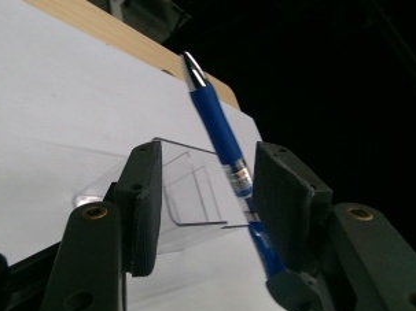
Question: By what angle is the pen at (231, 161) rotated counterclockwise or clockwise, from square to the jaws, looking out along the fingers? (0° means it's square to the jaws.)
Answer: 23 degrees counterclockwise

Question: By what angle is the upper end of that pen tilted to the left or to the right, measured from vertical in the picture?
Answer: 22 degrees to the left

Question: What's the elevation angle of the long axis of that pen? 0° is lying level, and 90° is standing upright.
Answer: 13 degrees

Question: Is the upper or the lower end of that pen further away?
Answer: the lower end

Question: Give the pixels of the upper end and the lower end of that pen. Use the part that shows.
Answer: (186, 51) and (276, 275)

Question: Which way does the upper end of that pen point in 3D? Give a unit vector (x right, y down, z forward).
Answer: (-0.38, -0.89, -0.27)

